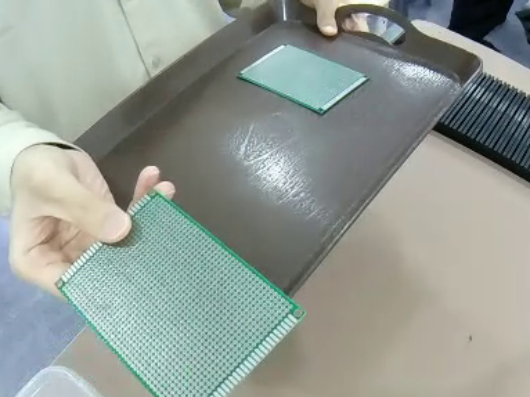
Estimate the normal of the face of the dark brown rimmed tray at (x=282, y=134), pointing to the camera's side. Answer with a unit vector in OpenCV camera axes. x=-0.13, y=-0.66, z=-0.74
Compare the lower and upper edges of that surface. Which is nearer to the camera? Lower.
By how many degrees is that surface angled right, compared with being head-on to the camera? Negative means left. -8
